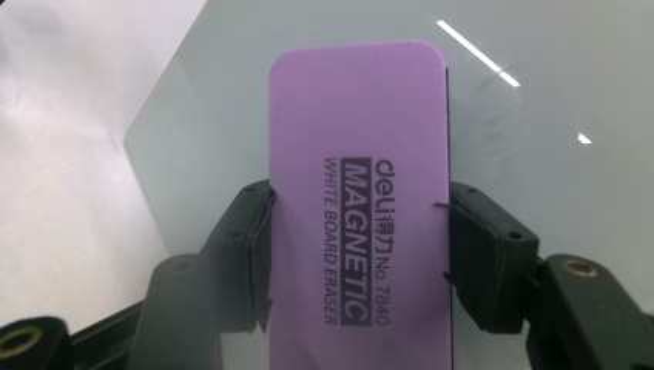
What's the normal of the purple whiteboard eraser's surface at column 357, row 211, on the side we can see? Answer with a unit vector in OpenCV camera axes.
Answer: [-0.13, -0.10, -0.99]
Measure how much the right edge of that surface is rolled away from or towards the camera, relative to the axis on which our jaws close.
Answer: 8° towards the camera
